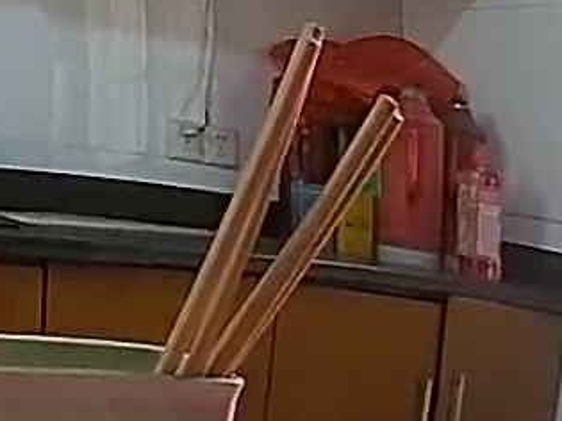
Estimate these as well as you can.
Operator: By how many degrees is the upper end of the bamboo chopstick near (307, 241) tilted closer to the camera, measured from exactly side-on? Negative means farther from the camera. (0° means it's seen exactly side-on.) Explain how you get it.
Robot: Ends: upper (397, 102); lower (211, 380)
Axis, lower to upper (right, down, forward): (0.58, -0.81, 0.06)
Result: -3
